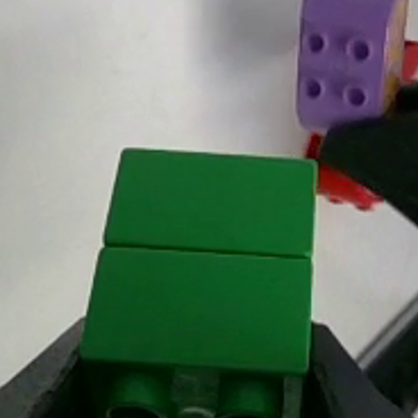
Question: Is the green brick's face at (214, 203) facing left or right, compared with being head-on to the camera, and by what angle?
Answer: 0°

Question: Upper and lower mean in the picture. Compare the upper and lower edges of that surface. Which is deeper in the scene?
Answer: Upper

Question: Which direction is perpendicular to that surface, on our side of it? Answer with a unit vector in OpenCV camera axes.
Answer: [0.00, -0.62, -0.78]

